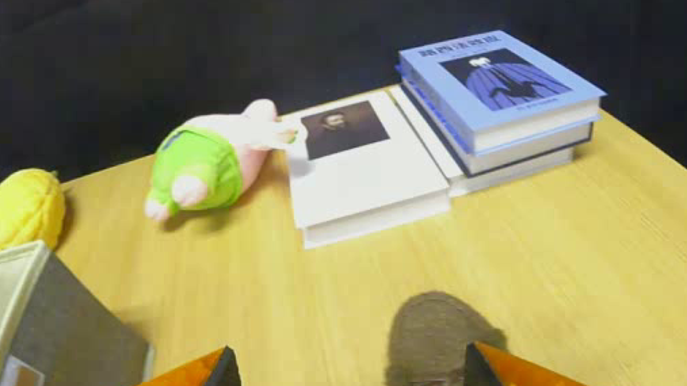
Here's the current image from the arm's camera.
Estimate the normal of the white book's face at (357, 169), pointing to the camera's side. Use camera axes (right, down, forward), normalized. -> x=-0.21, y=-0.74, z=-0.64
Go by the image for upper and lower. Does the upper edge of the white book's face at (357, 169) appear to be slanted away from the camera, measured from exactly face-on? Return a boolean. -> true
